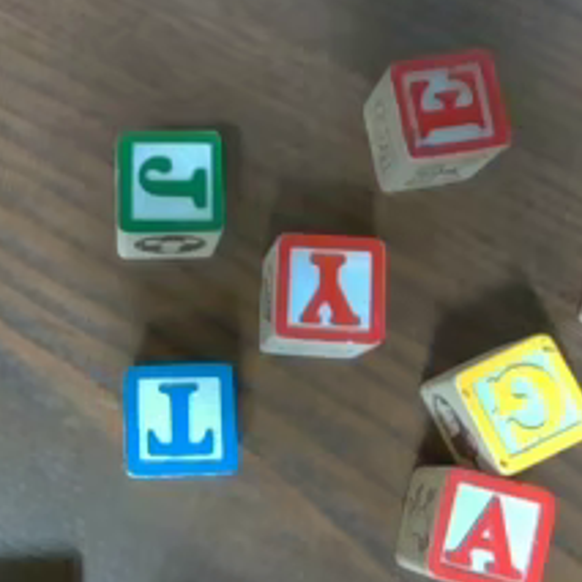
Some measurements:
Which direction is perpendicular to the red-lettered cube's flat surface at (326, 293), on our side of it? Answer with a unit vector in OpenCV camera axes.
x=0.17, y=-0.20, z=-0.97

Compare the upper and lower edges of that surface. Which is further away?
upper

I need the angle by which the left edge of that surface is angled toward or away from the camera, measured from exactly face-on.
12° toward

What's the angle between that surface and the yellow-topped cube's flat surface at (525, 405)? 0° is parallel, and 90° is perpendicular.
1°

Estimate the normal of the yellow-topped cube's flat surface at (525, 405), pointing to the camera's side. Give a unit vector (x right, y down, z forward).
x=0.18, y=-0.19, z=-0.96

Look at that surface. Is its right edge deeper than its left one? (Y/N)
Y

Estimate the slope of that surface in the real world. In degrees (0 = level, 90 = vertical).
1°

